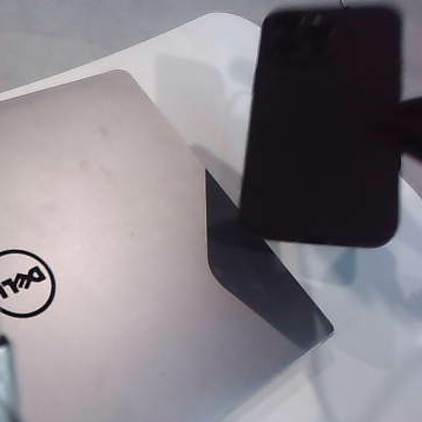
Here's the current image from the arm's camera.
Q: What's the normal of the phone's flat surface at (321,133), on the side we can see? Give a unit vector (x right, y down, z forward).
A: x=0.12, y=-0.34, z=-0.93
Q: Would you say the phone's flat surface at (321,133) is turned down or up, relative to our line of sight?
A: up
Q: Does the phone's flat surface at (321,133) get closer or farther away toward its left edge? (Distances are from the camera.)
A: closer
